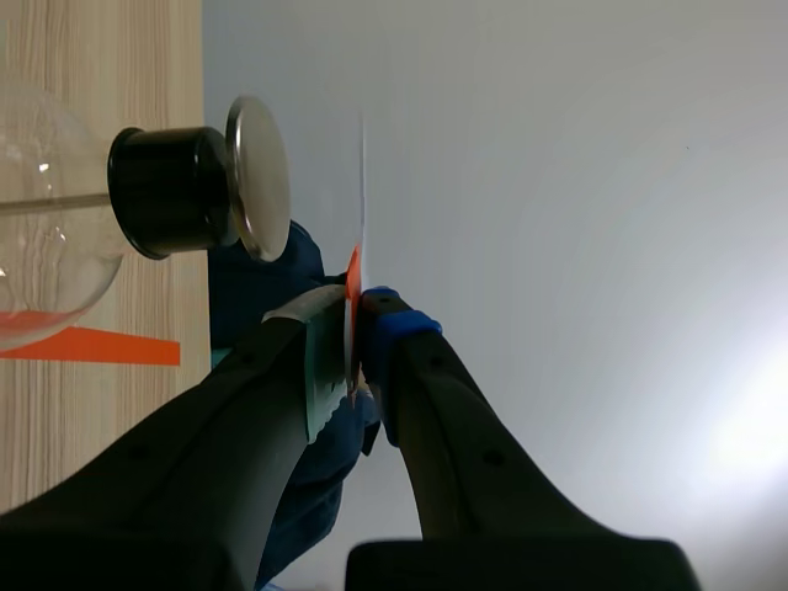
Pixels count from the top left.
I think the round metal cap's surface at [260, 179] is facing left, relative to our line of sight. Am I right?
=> no
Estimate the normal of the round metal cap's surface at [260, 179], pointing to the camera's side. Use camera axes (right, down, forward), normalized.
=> x=1.00, y=-0.06, z=-0.07
